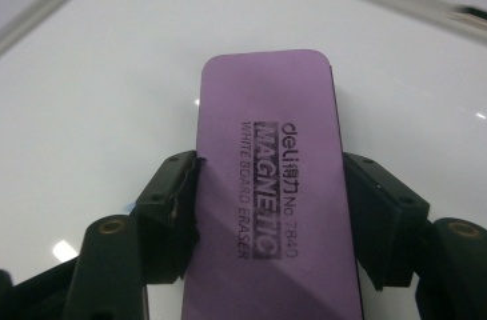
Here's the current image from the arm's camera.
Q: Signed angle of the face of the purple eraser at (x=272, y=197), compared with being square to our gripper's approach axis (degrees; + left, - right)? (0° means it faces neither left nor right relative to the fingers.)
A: 8
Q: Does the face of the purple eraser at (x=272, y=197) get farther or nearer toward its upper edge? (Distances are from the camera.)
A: farther
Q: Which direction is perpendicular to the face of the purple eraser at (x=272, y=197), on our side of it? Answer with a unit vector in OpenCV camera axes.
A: x=-0.08, y=-0.34, z=-0.94
